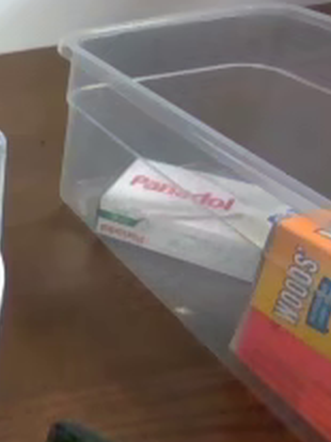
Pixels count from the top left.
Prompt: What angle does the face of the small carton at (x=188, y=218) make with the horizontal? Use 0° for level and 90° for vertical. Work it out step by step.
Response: Normal (right, down, forward): [-0.80, 0.34, -0.50]
Up: [0.19, -0.83, -0.53]
Result: 80 degrees

